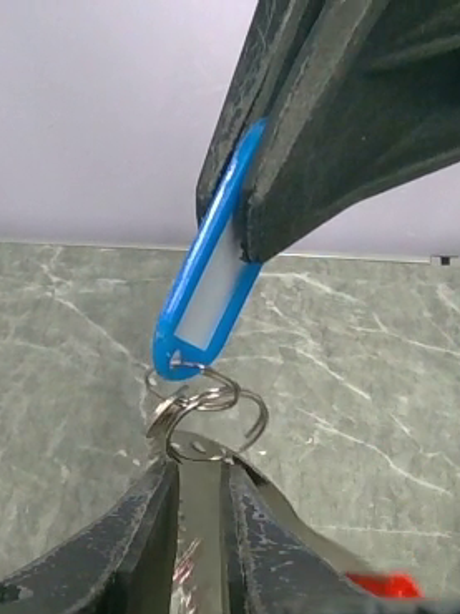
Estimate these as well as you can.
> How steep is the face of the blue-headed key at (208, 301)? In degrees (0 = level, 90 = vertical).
83°
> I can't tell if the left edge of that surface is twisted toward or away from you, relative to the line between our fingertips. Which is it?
toward me
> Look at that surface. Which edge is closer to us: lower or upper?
the upper edge
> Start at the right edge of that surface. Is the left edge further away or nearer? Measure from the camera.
nearer
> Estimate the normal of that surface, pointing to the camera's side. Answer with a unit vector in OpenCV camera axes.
(0.65, 0.31, -0.70)
